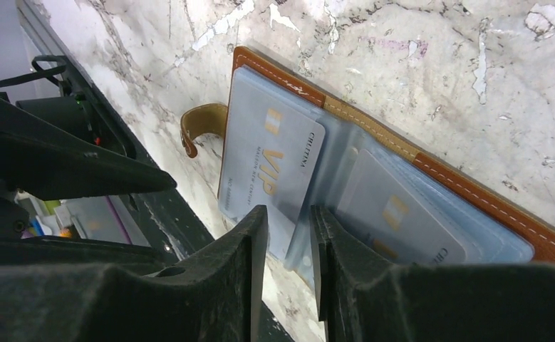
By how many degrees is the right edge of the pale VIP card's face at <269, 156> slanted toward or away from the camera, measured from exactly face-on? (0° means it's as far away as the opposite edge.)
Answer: toward by 47 degrees
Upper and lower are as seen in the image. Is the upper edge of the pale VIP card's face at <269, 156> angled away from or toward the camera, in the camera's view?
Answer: toward
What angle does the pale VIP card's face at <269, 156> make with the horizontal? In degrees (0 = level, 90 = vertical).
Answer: 3 degrees
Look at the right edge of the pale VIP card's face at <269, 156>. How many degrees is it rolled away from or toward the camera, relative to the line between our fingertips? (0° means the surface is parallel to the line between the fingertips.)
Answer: toward by 39 degrees
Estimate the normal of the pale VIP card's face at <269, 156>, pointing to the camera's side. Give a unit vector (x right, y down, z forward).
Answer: [-0.69, 0.31, -0.66]
